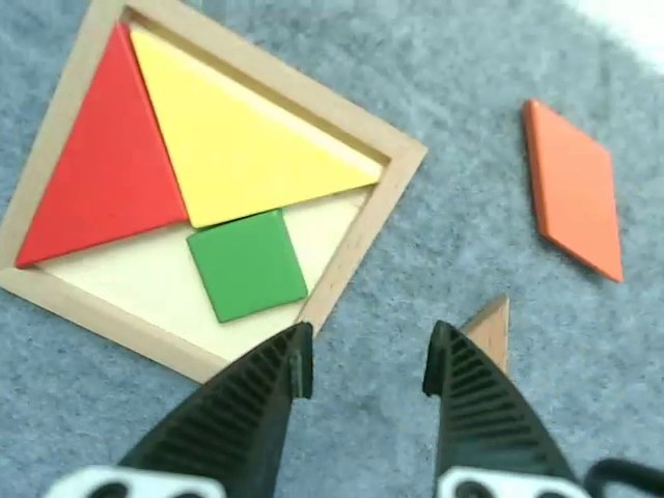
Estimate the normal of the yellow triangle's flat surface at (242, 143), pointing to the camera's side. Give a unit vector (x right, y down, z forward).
[-0.01, 0.20, -0.98]
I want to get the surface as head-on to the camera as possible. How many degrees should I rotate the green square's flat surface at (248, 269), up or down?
turn it up by 16°
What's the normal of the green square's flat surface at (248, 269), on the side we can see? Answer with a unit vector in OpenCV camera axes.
[-0.02, 0.23, -0.97]
